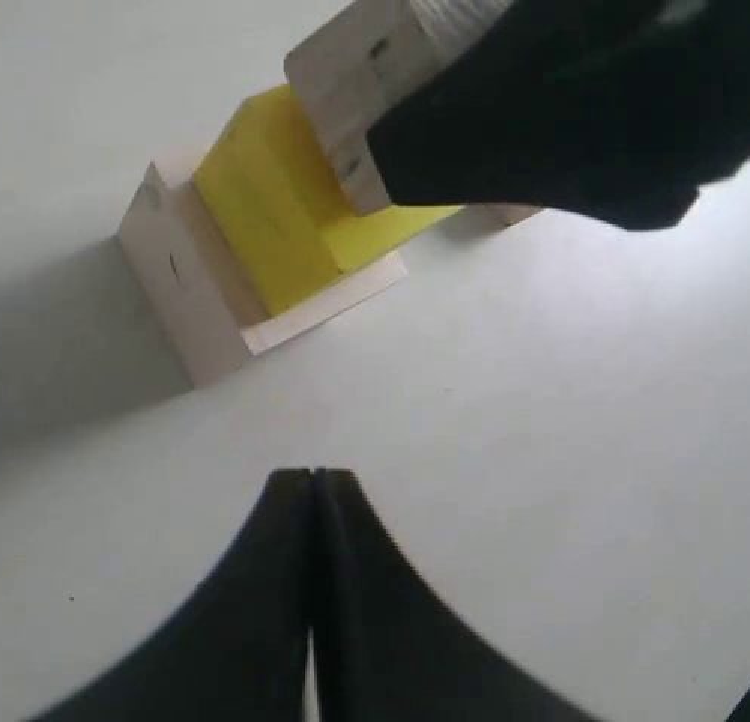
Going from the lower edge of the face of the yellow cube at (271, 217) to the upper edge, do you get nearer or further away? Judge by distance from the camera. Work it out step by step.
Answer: Normal (right, down, forward): (-0.72, 0.47, -0.52)
Result: nearer
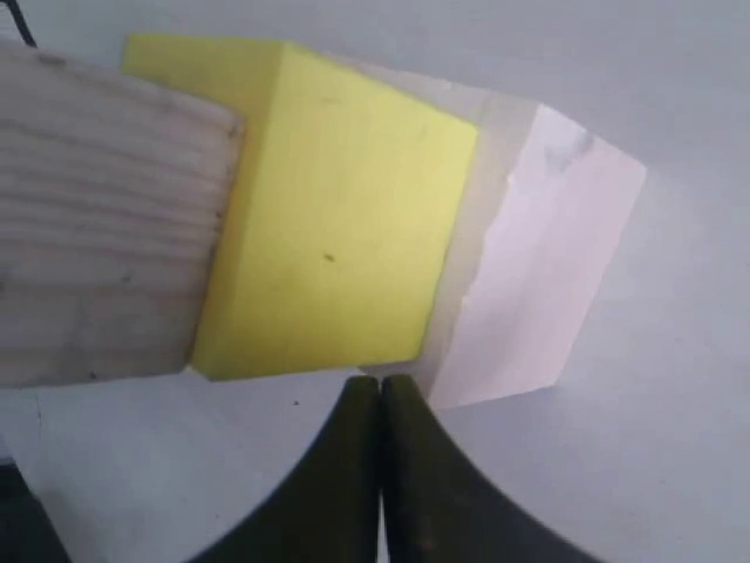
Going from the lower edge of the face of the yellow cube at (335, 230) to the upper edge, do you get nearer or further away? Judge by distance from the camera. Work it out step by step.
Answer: Normal (right, down, forward): (0.70, 0.29, -0.66)
Result: nearer
